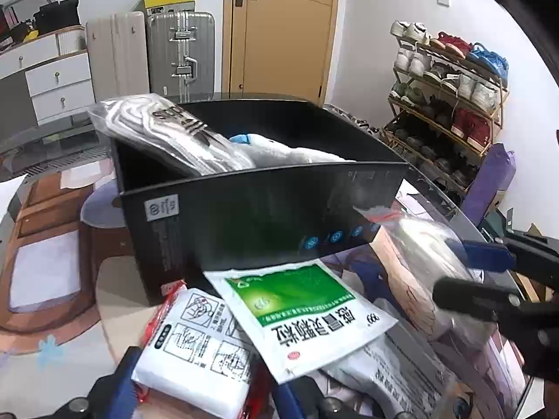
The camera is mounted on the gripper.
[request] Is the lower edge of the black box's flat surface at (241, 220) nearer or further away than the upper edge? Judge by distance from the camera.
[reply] further away
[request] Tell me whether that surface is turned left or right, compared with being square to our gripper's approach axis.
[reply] right
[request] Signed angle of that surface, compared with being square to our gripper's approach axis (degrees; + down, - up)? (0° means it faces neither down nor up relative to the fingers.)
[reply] 36
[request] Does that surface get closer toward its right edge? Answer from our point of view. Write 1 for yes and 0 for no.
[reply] 0
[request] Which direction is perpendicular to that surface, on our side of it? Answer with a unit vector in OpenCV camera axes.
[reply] x=0.50, y=0.57, z=-0.65
